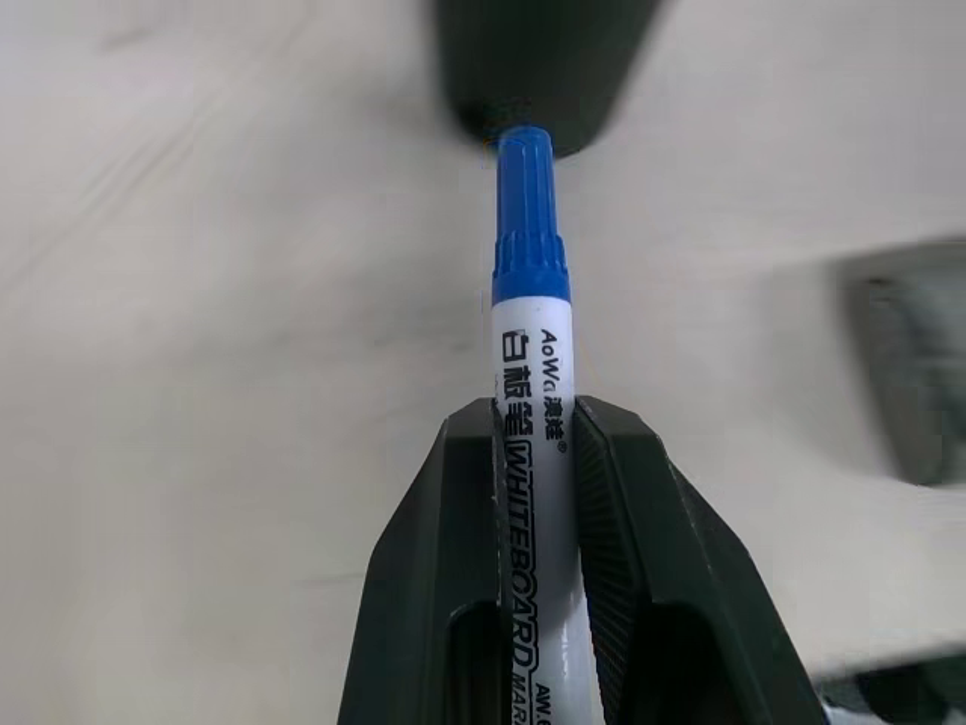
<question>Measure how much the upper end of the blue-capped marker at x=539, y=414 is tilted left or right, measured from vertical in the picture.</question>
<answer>left by 3 degrees</answer>
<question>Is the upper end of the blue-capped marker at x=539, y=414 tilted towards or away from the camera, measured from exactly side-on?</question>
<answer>away</answer>
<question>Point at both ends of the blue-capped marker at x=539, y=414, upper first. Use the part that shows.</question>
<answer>x=524, y=127 and x=554, y=724</answer>
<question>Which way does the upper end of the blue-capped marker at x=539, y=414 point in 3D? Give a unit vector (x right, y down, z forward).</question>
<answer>x=-0.02, y=-0.93, z=0.36</answer>
